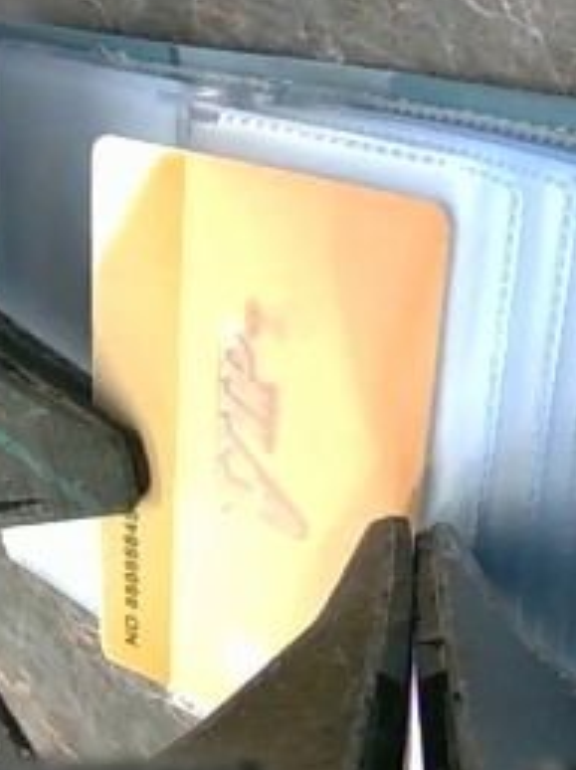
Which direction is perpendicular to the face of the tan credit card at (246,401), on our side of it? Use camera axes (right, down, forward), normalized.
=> (-0.57, 0.21, -0.79)
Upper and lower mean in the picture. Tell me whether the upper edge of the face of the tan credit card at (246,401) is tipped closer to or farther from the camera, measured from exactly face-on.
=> closer
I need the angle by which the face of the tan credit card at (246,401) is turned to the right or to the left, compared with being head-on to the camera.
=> left by 38 degrees
